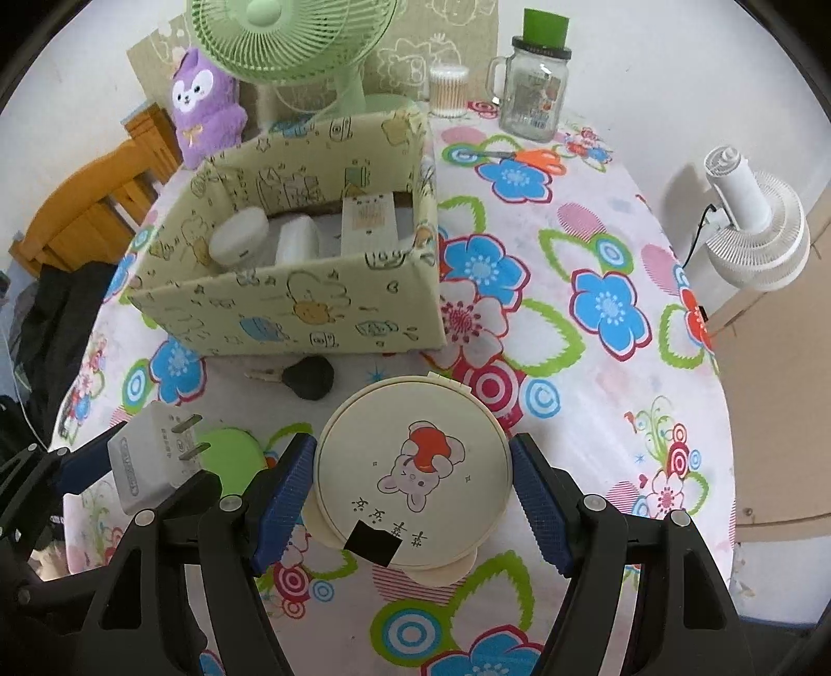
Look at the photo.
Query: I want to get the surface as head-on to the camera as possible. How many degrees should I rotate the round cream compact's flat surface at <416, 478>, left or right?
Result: 0°
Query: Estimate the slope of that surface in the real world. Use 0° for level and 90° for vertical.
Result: 6°
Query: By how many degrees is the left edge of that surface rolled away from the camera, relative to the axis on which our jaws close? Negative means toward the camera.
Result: 1
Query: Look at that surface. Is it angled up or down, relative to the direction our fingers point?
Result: up
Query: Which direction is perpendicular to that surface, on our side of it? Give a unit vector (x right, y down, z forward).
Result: x=0.00, y=-0.35, z=-0.94
